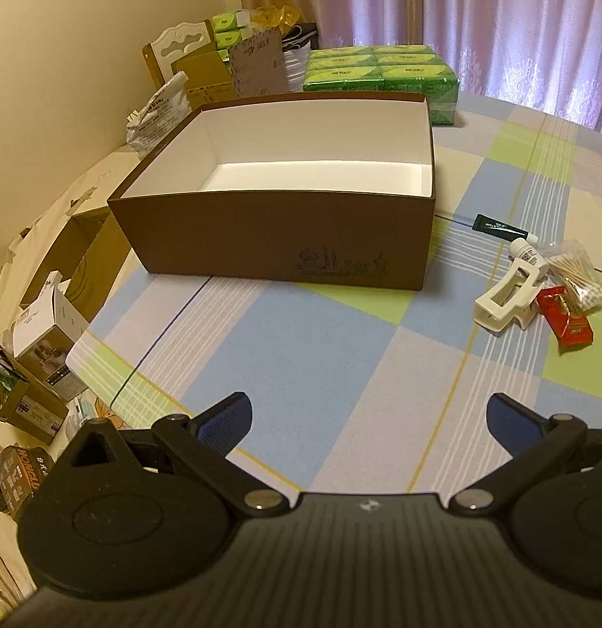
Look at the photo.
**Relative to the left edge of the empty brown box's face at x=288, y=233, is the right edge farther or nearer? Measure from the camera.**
nearer

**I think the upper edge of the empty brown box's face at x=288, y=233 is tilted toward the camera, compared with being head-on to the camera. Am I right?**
yes

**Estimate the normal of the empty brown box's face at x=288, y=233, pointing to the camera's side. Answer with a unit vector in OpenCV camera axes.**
[-0.23, 0.81, -0.54]

